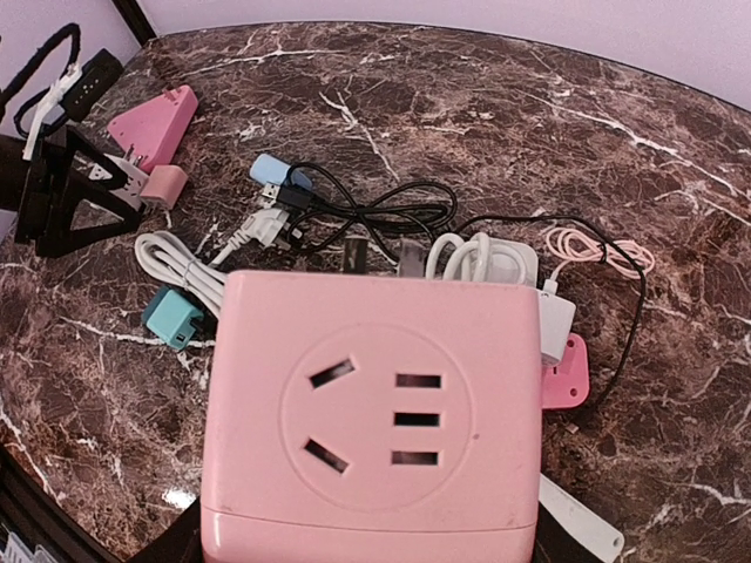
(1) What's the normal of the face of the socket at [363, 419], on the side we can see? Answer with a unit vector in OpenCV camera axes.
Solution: x=0.01, y=-0.35, z=-0.94
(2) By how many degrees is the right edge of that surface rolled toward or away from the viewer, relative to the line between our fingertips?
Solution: 0 degrees
